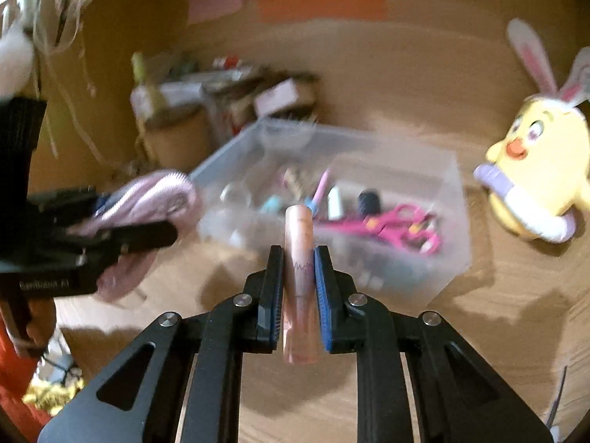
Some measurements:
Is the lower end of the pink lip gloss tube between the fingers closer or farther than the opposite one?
Closer.

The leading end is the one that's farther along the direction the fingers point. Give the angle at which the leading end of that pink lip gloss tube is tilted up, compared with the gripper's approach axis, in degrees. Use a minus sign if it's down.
38

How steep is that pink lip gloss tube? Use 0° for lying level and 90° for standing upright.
13 degrees.

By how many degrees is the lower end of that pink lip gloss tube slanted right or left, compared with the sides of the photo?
Right by 1 degree.

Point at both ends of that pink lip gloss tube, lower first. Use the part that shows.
column 301, row 363 and column 299, row 204

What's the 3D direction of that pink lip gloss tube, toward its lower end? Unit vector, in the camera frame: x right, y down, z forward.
[0.00, 0.86, -0.51]

